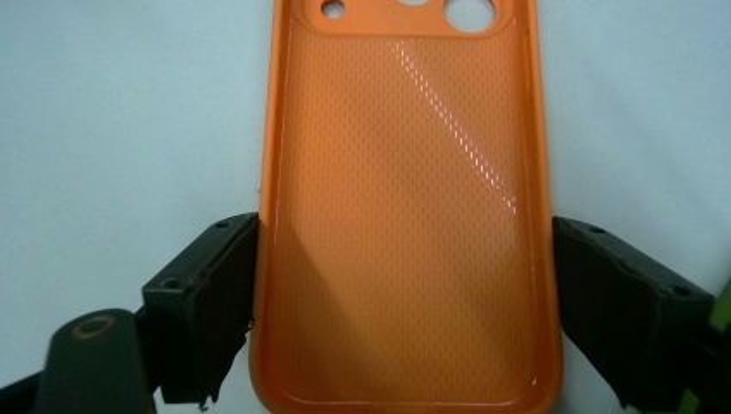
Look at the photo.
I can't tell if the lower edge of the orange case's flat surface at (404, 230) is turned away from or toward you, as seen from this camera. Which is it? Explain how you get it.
Normal (right, down, forward): [-0.02, -0.23, -0.97]
Result: Toward.
